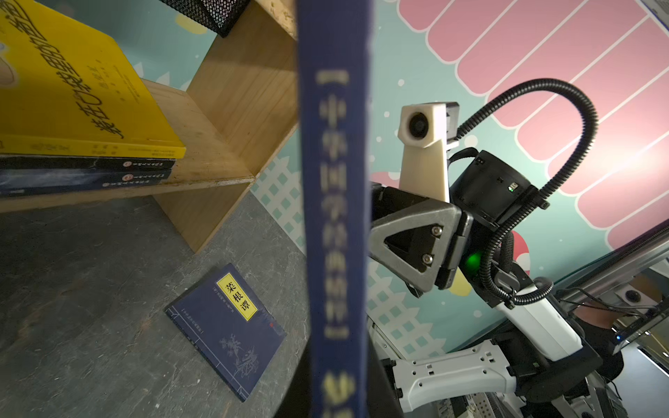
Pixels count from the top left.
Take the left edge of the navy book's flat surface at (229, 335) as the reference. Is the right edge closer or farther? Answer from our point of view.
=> farther
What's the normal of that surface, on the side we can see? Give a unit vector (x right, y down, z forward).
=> [0.68, -0.60, -0.43]
